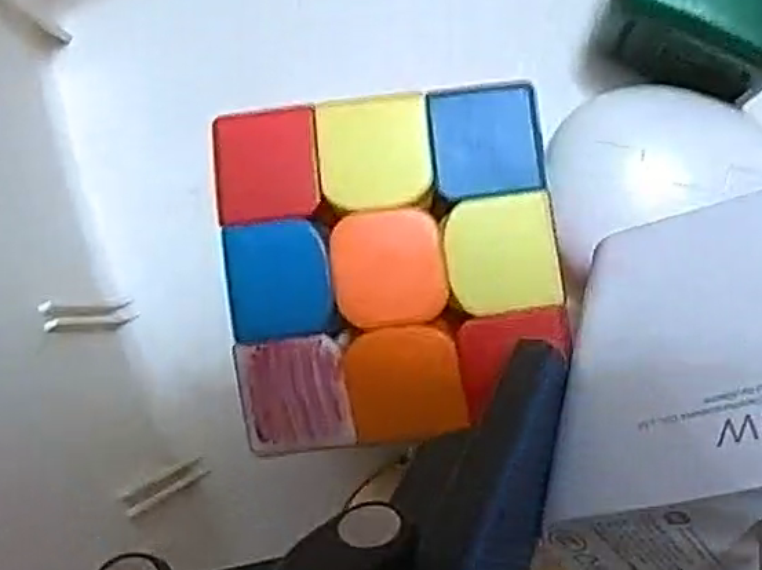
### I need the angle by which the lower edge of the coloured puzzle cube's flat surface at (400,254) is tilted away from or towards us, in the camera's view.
towards us by 3 degrees

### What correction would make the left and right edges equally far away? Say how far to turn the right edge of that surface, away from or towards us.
turn it away from us by 4 degrees

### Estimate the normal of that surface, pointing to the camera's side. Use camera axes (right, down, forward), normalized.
[-0.10, -0.02, -0.99]

